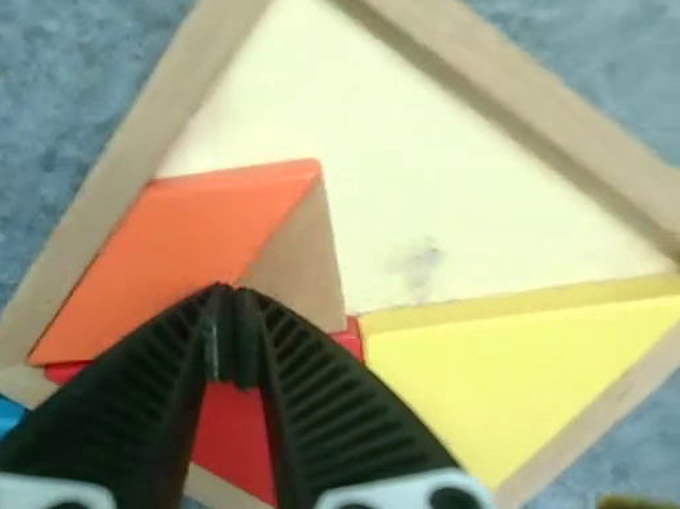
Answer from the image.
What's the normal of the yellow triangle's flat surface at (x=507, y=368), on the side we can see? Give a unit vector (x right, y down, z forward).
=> [0.10, 0.44, -0.89]
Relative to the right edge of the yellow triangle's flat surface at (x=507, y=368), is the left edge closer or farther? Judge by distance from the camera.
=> closer
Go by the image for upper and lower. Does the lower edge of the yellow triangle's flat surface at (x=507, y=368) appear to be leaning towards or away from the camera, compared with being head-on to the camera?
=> away
